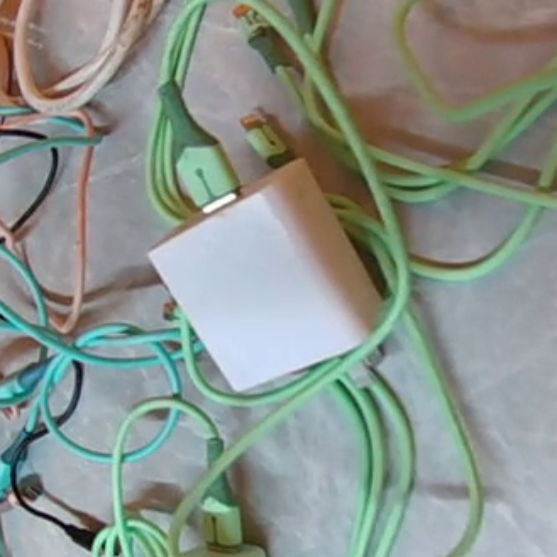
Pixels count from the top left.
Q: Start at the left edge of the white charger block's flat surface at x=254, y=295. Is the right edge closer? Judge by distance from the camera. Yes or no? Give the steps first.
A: Normal (right, down, forward): x=-0.32, y=0.44, z=-0.84
Result: Yes
